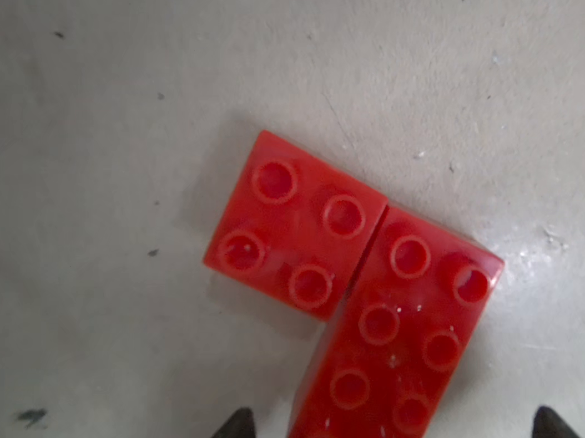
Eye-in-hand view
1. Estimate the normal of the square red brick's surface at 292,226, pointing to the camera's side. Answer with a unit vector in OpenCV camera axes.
x=-0.13, y=0.15, z=-0.98
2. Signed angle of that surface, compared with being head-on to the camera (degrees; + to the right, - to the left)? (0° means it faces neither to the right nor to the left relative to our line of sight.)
-7
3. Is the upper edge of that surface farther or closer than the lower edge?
Closer.
